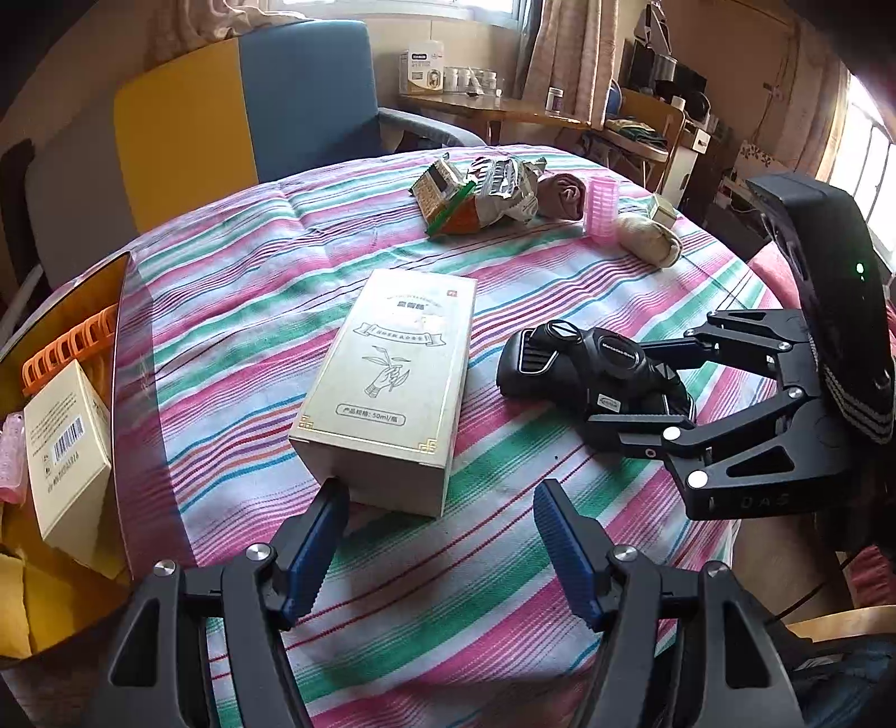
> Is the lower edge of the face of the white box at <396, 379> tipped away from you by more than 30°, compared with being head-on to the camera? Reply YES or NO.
NO
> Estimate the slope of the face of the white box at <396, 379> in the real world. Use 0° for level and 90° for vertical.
1°
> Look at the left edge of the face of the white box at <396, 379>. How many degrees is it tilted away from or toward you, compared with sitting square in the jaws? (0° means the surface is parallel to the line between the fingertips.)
2° toward me
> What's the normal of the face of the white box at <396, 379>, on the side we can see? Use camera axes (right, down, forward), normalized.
x=0.07, y=-0.67, z=-0.74
